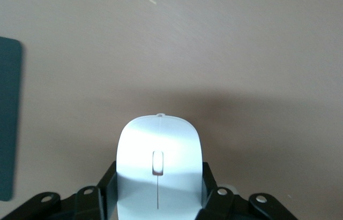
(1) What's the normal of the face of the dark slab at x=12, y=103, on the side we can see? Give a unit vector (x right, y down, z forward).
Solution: (-0.11, 0.22, -0.97)
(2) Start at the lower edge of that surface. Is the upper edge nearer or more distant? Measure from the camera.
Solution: nearer
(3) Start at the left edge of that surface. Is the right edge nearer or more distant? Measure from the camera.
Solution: nearer
